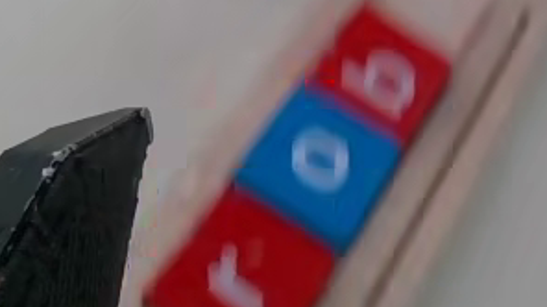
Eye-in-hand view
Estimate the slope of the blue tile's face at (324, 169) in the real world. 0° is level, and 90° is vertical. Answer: 1°
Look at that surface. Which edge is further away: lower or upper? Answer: upper
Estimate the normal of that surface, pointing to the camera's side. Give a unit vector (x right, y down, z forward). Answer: x=0.12, y=-0.40, z=-0.91
